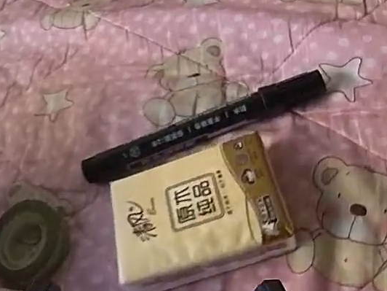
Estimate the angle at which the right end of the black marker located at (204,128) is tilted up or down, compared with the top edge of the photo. 22° up
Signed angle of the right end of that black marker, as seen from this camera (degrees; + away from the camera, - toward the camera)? -4
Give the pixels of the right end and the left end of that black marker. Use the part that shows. (325,80) and (84,177)
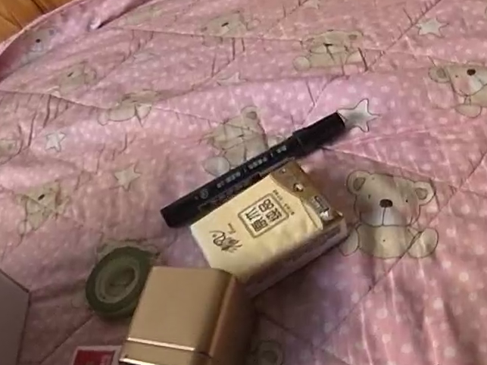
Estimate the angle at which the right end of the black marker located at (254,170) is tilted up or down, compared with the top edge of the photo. 30° up
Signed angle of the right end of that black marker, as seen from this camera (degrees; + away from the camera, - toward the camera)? 3
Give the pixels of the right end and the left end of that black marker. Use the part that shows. (342,120) and (165,222)
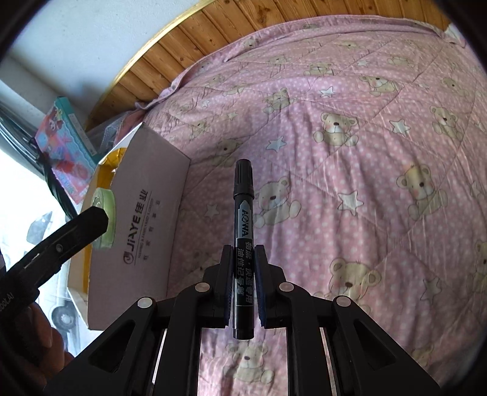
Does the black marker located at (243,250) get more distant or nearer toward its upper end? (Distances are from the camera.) more distant
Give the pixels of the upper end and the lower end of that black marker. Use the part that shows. (243,159) and (243,339)
